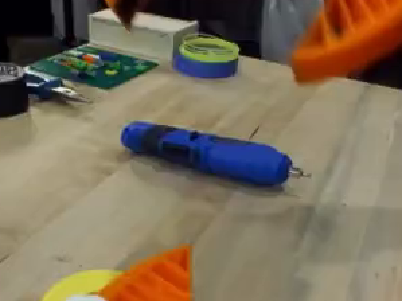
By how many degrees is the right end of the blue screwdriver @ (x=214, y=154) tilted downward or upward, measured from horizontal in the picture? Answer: Downward by 13 degrees
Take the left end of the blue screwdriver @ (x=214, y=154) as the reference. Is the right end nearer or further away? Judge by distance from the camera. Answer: Nearer
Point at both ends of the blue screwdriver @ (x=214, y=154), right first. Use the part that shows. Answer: (x=306, y=176) and (x=122, y=132)
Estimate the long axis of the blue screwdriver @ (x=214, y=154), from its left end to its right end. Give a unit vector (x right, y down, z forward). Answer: (0.93, 0.22, -0.31)
